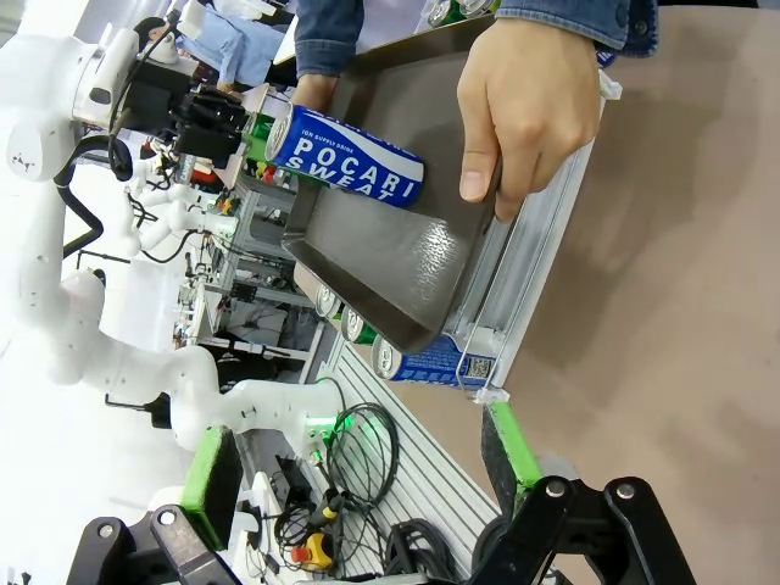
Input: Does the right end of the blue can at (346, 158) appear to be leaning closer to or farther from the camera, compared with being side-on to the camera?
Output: farther from the camera
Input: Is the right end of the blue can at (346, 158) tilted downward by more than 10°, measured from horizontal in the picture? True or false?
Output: true
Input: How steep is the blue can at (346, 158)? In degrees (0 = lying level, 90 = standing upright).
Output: 89°
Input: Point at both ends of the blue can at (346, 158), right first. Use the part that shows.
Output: (421, 188) and (271, 131)
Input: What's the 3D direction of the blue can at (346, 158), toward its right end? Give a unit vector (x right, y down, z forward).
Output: (0.80, 0.19, 0.56)
